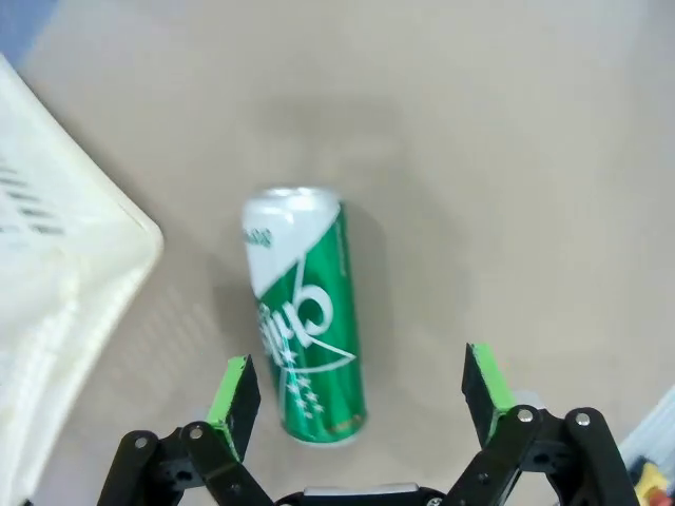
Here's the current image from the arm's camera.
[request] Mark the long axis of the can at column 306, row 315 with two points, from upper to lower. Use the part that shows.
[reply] column 289, row 186 and column 326, row 444
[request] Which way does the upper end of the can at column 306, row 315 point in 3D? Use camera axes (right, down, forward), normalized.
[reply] [-0.11, -0.97, -0.20]
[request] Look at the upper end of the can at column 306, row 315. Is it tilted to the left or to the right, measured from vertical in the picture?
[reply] left
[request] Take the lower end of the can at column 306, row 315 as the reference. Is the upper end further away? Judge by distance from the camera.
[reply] no
